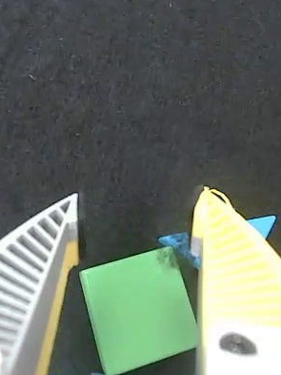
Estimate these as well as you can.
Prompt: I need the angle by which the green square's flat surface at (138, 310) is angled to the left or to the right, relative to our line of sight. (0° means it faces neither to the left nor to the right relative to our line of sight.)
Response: Right by 12°.

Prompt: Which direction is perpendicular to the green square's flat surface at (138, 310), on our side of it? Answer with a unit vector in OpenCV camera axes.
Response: x=0.22, y=-0.26, z=-0.94

